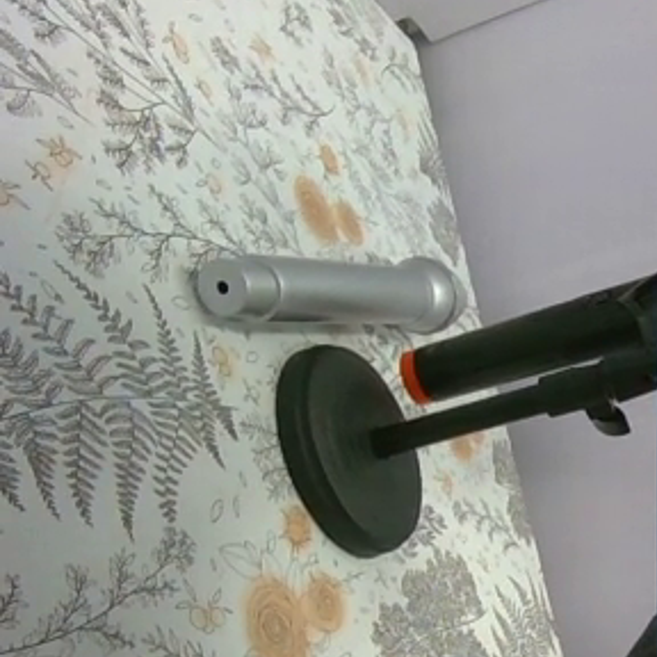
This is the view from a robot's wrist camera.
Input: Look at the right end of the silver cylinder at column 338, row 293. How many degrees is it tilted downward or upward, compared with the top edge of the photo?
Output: 3 degrees down
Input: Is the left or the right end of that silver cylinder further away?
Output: Right
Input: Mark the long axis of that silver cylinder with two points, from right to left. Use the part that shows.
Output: column 466, row 300 and column 196, row 286
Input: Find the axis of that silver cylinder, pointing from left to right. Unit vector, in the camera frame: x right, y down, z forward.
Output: (0.51, -0.03, 0.86)
